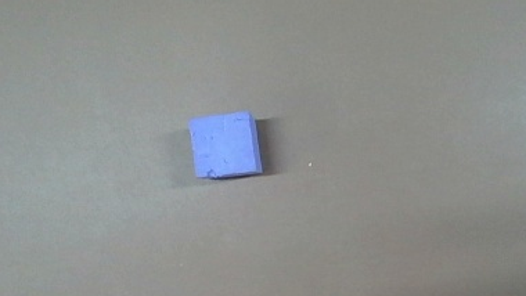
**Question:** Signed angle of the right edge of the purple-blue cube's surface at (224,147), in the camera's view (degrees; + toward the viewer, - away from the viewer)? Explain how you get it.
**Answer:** Normal (right, down, forward): x=-0.10, y=-0.05, z=-0.99
Result: 9

